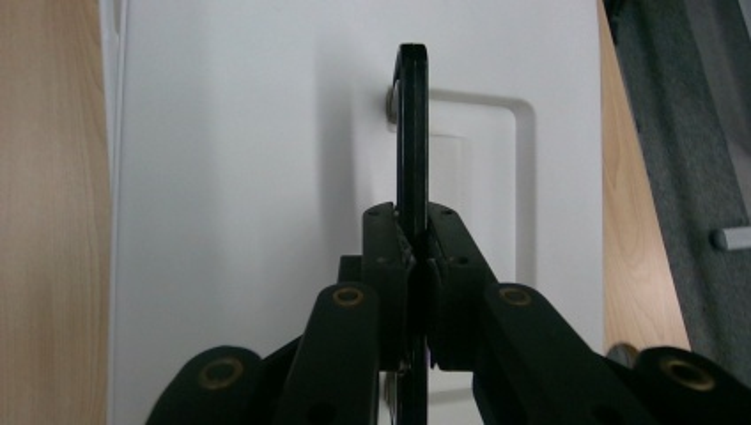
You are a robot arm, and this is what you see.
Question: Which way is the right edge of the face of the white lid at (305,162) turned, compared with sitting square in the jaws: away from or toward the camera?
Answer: away

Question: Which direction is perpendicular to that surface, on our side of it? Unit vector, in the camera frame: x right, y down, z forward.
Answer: (0.27, -0.02, -0.96)

